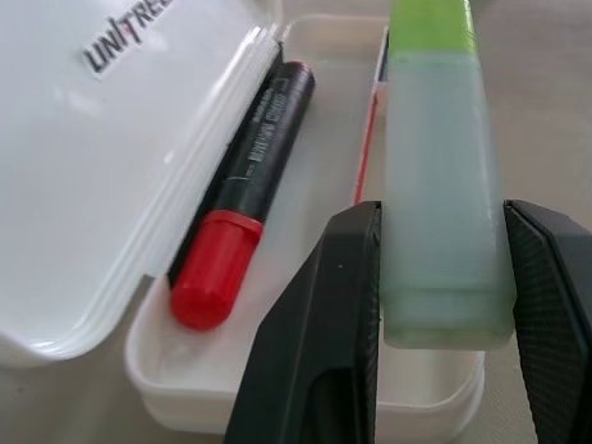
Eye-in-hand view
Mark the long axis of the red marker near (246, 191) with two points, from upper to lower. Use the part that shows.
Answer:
(299, 62) and (191, 328)
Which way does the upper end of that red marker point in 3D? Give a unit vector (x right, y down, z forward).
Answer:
x=0.21, y=-0.75, z=0.62
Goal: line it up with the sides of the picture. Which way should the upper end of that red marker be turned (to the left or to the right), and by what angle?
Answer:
turn it to the left by 22 deg
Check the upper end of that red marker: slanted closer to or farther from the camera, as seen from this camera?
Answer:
farther from the camera
